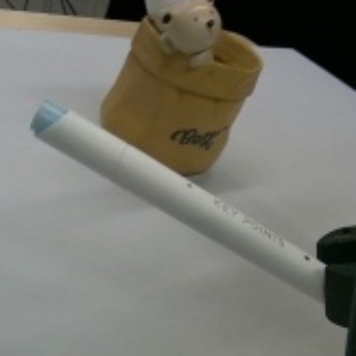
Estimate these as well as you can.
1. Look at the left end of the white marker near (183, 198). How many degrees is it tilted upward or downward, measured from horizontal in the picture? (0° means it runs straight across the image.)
up by 31°
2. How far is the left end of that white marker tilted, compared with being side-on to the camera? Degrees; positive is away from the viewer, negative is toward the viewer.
-14
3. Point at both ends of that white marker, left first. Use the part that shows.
(37, 111) and (330, 288)
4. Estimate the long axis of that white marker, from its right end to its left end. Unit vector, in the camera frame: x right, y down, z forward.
(-0.84, -0.51, -0.19)
